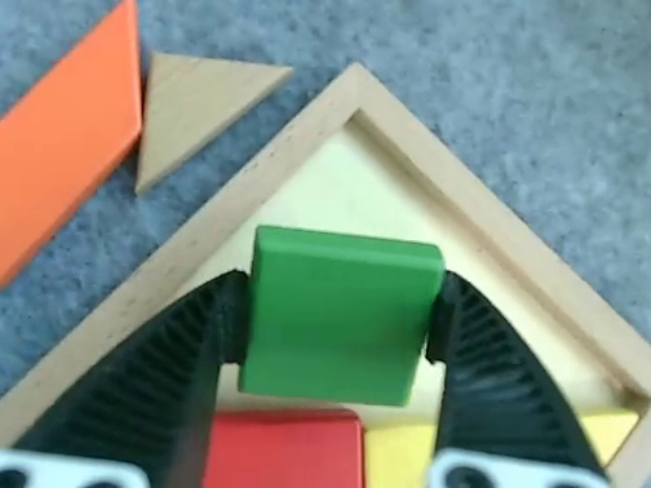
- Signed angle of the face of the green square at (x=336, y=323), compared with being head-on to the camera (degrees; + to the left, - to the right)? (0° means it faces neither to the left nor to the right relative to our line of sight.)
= -7
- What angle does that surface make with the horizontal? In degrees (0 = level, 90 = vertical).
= 31 degrees
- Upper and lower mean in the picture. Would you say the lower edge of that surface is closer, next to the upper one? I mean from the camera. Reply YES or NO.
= NO
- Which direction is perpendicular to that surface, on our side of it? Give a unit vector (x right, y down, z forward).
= x=0.09, y=0.45, z=-0.89
